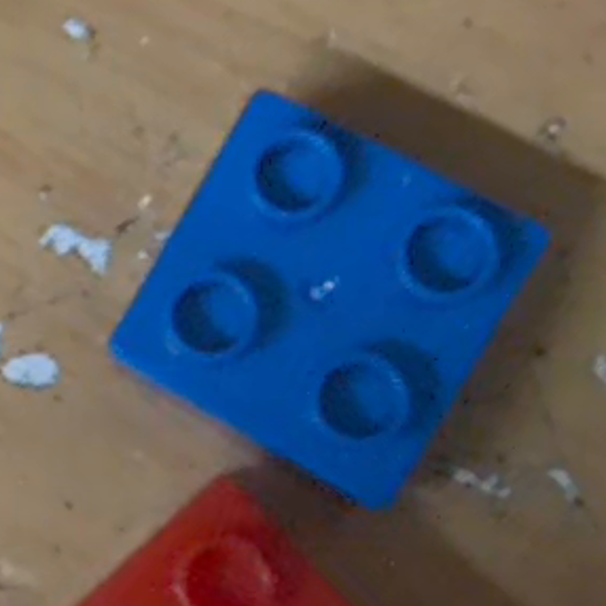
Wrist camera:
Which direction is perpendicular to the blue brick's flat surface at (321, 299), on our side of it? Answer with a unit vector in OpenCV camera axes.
[0.12, -0.14, -0.98]
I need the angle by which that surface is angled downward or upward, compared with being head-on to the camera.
8° upward
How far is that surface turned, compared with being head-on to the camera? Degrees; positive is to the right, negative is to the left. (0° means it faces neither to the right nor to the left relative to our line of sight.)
7
